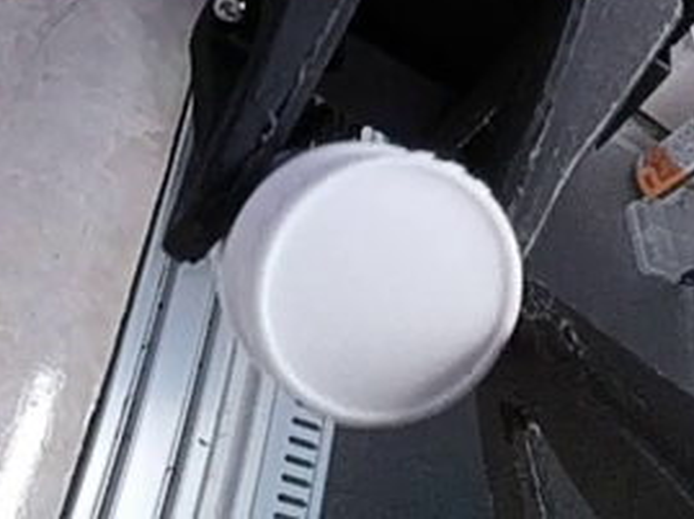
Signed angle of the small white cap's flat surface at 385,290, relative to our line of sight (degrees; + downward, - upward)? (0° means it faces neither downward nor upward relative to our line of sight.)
7

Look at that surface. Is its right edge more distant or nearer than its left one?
More distant

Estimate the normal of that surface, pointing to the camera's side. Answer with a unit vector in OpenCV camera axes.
(0.26, 0.08, -0.96)

